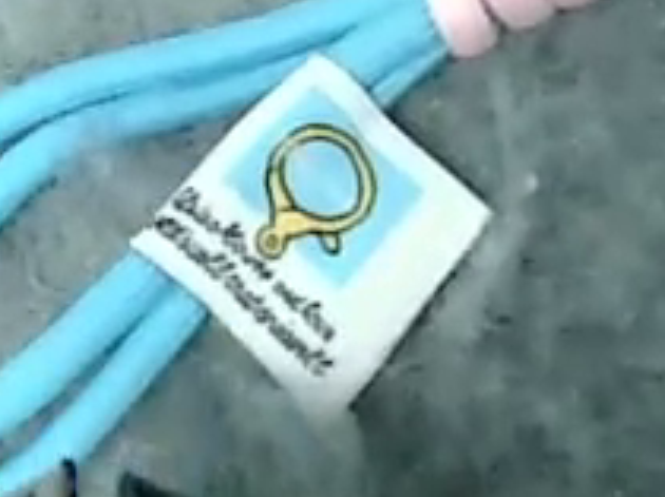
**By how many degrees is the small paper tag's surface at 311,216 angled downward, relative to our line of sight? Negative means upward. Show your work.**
Normal (right, down, forward): (0.09, -0.19, -0.98)
Result: -12

